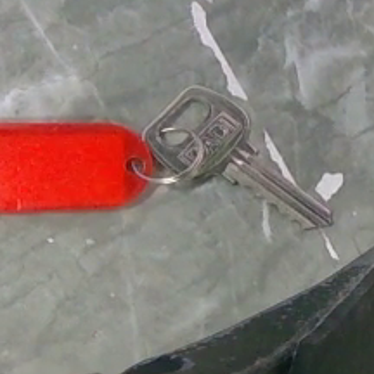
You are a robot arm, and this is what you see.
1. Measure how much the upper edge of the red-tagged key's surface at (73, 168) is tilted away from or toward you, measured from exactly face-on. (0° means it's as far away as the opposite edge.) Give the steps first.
Normal (right, down, forward): x=-0.04, y=-0.09, z=-0.99
Result: away by 7°
